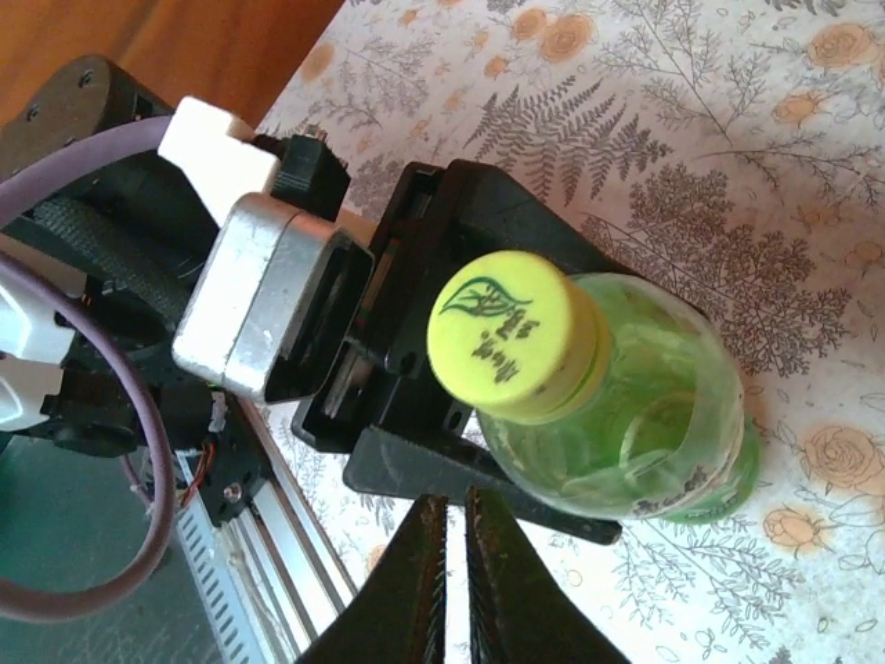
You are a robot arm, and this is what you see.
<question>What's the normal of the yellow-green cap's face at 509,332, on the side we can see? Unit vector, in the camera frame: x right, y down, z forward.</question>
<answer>[-0.46, -0.26, -0.85]</answer>
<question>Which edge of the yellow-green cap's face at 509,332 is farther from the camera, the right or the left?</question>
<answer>Left.</answer>
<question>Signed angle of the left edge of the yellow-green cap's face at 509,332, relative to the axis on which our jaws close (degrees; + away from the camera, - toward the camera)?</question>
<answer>26</answer>
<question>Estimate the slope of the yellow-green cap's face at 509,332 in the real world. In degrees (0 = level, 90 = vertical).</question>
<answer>5 degrees.</answer>
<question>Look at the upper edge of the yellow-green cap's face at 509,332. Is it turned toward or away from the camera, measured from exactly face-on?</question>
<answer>Away.</answer>
